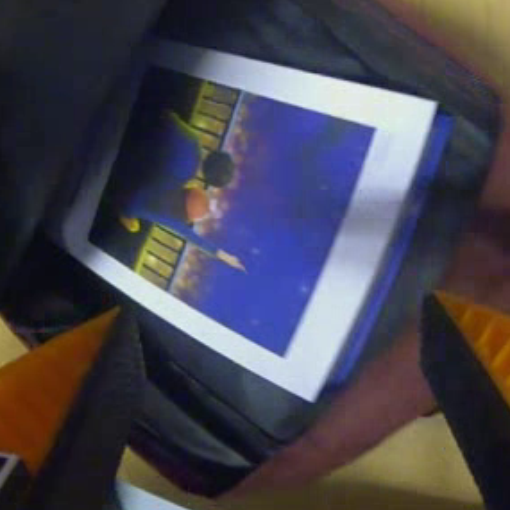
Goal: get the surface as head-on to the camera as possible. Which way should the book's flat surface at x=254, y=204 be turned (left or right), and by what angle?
Turn it right by 33 deg

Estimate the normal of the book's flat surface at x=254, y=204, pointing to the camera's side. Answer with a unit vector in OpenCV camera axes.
[-0.54, 0.13, -0.83]

